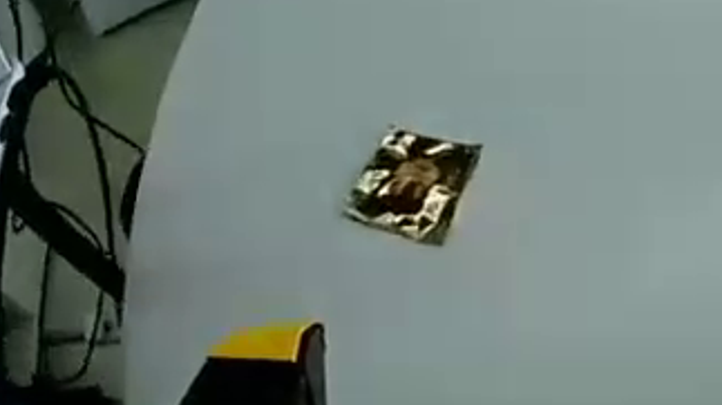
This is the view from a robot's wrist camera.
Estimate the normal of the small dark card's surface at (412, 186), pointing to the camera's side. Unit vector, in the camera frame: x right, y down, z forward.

[-0.34, -0.53, -0.77]

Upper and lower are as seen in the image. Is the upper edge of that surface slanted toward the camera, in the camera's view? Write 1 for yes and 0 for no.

0

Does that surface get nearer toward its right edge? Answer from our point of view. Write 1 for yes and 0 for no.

1

